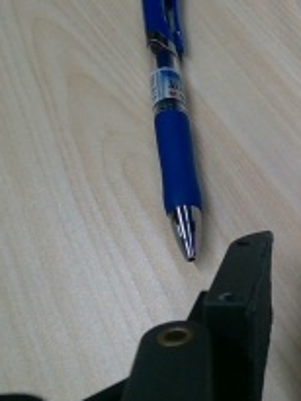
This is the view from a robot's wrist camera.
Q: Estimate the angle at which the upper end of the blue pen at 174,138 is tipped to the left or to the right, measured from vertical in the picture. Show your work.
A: Ends: upper 159,0; lower 188,259
Result: to the left by 6 degrees
